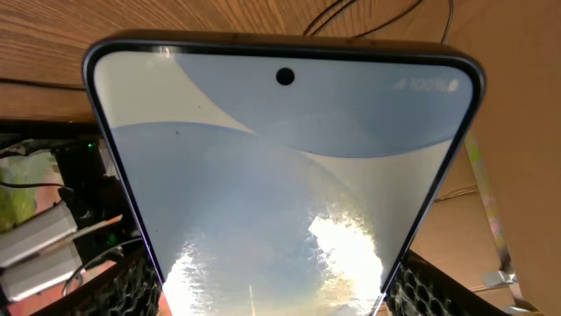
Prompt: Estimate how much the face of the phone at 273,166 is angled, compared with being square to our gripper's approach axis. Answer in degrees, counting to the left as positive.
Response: 0

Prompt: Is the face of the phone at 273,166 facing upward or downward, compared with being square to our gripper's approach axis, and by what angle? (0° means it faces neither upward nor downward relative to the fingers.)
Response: 8 deg down.

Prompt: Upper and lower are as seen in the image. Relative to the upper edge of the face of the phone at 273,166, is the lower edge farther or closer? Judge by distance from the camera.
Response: Farther.

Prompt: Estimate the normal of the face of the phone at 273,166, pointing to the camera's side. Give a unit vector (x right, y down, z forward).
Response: x=0.00, y=0.55, z=-0.83

